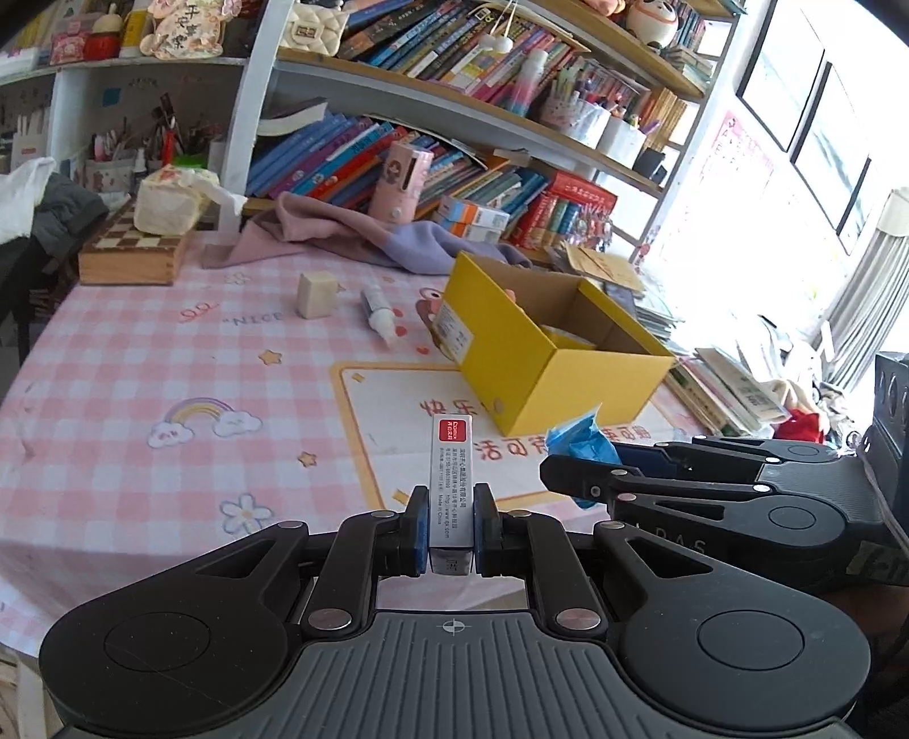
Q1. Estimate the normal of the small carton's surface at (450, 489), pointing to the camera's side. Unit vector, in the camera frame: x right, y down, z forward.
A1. x=-0.01, y=-0.82, z=-0.57

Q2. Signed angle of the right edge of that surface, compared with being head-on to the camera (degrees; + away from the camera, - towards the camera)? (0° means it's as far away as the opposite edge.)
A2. -2

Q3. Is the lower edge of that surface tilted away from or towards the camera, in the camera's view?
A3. towards the camera

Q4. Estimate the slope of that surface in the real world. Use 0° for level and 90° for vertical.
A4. 20°

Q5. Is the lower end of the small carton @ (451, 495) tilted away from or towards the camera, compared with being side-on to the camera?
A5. towards the camera

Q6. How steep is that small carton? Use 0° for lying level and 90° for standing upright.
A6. 2°

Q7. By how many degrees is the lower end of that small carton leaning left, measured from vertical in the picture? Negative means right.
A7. 3

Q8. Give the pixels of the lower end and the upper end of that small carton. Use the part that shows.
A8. (447, 574) and (456, 414)

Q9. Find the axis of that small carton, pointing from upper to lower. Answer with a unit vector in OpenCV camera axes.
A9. x=-0.04, y=0.58, z=-0.81

